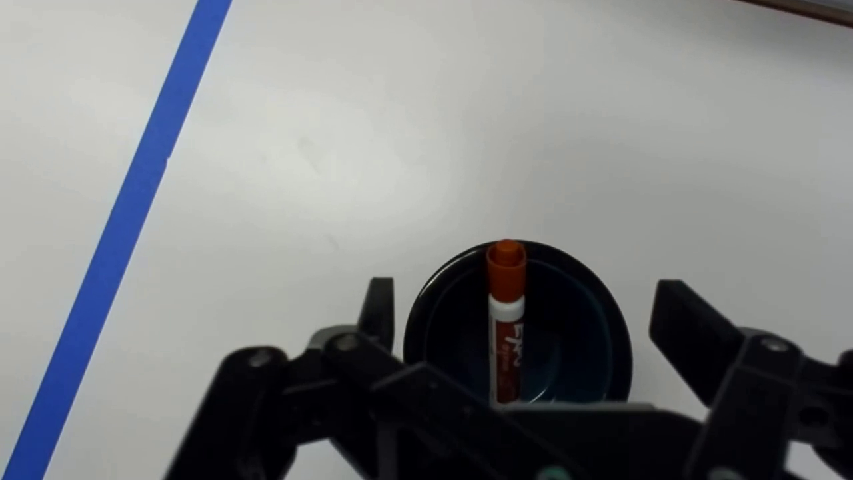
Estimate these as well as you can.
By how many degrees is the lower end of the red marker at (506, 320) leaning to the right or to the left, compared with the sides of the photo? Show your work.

Ends: lower (505, 405); upper (507, 240)
Result: To the left by 1°

